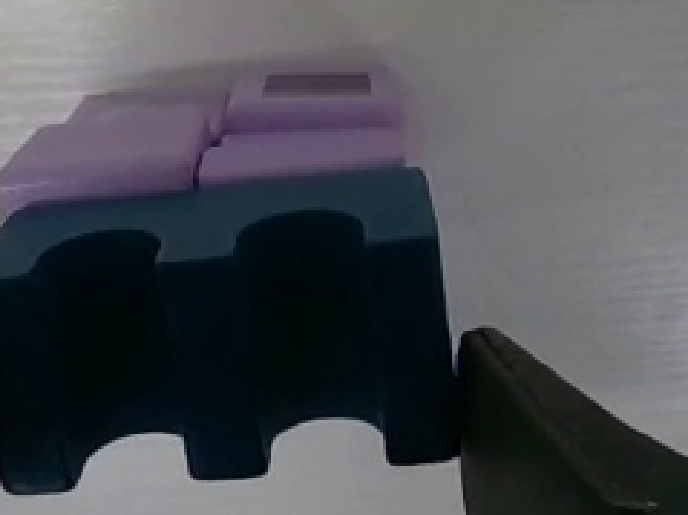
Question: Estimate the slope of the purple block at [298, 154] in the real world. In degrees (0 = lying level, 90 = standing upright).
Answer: 5 deg

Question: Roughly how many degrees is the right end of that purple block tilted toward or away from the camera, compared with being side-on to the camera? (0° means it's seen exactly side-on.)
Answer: 2 deg away

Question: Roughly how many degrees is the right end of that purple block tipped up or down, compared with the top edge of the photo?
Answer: 5 deg up

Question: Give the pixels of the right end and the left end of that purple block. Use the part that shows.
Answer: [402, 144] and [195, 163]

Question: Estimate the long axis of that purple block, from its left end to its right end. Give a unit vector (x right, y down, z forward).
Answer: x=0.99, y=-0.09, z=0.07

